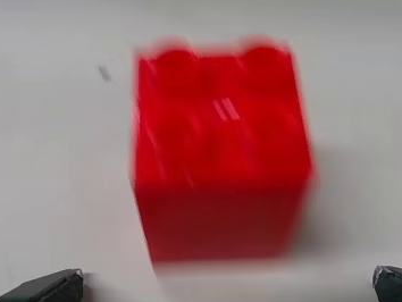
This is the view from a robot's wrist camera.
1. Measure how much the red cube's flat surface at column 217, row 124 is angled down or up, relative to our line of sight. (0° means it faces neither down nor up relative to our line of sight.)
36° up
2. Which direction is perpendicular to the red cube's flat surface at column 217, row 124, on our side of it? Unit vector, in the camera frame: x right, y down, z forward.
[-0.01, -0.55, -0.84]
